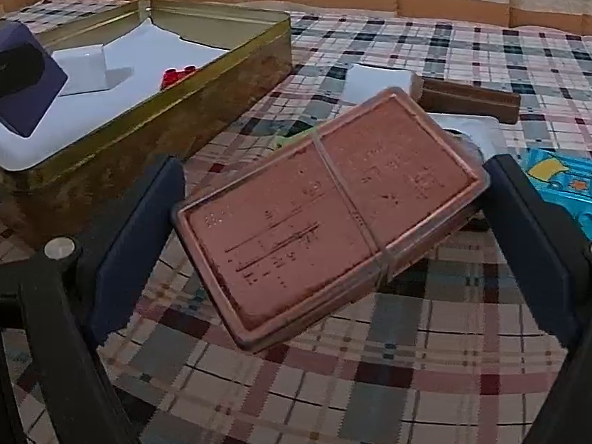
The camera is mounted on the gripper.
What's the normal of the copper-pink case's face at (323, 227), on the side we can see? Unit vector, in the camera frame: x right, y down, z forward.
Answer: [-0.10, -0.38, -0.92]
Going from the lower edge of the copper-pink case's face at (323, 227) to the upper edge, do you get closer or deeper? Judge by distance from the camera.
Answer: deeper
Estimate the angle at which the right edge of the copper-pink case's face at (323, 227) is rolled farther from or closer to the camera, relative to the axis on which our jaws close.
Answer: closer to the camera by 2 deg
